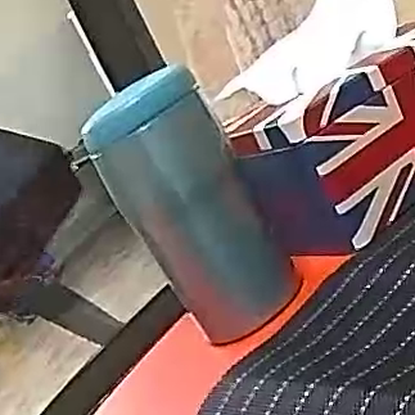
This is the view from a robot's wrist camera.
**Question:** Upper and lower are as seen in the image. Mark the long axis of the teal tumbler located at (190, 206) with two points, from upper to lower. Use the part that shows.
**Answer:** (125, 88) and (261, 326)

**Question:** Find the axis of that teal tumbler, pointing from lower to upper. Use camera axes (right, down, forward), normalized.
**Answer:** [-0.50, -0.83, -0.25]

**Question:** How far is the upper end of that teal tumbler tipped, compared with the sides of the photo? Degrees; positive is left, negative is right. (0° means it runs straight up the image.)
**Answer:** 30

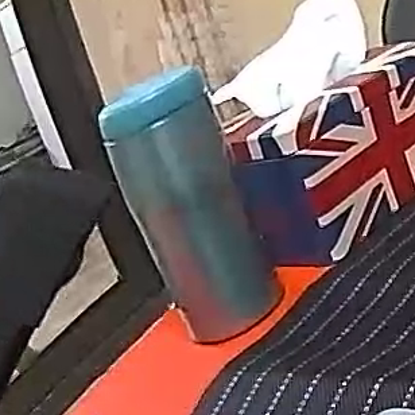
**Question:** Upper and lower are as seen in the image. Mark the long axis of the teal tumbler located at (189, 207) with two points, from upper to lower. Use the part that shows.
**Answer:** (142, 81) and (242, 331)

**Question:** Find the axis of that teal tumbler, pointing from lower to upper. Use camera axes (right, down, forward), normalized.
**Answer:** [-0.39, -0.87, -0.28]

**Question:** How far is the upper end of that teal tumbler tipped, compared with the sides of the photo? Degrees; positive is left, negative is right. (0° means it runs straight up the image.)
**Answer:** 22

